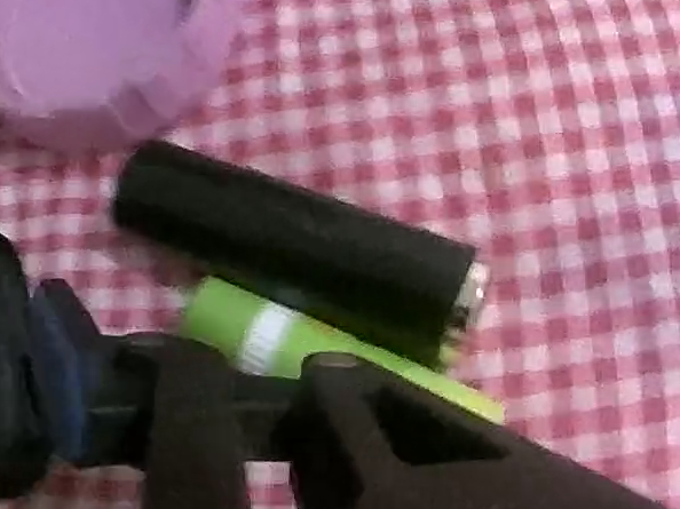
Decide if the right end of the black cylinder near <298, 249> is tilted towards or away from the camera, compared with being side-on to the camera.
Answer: Towards
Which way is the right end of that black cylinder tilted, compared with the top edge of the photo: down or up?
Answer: Down
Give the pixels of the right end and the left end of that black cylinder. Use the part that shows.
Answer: <472, 323> and <121, 175>
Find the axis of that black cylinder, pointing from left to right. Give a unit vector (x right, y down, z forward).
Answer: [0.89, 0.37, -0.26]
